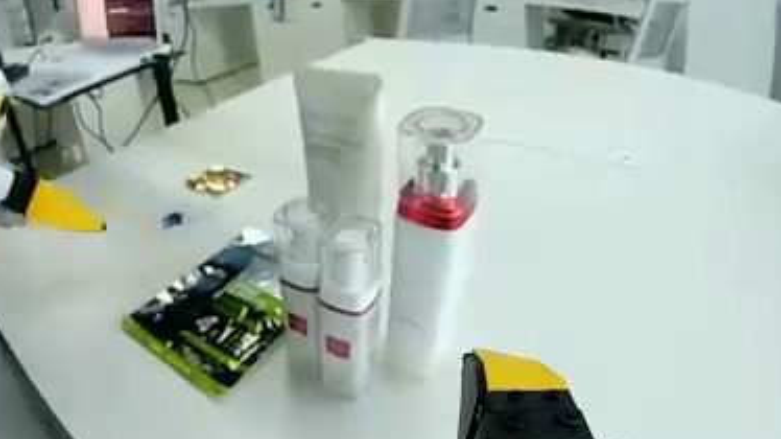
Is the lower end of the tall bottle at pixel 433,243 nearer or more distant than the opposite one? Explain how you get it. Ends: lower 415,375; upper 437,109
Axis, upper to lower (right, down, forward): (0.00, 0.88, 0.47)
Result: more distant
